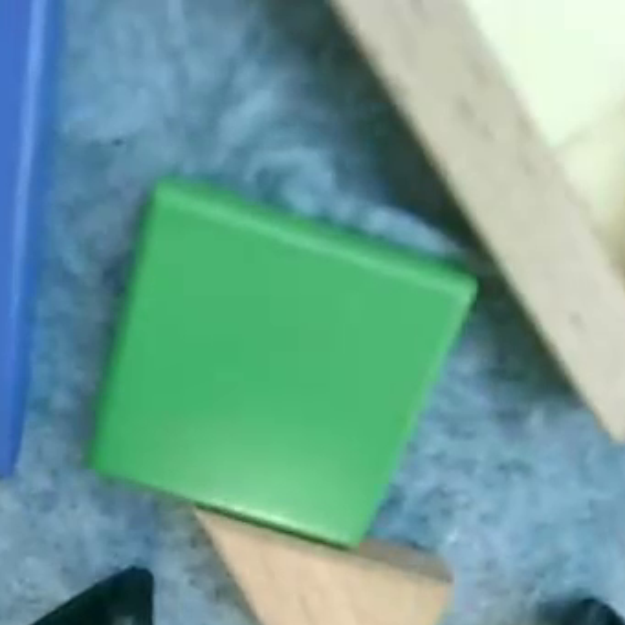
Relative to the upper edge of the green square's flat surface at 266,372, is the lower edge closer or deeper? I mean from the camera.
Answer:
Deeper
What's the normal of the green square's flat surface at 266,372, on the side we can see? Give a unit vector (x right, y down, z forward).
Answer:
(0.06, 0.30, -0.95)
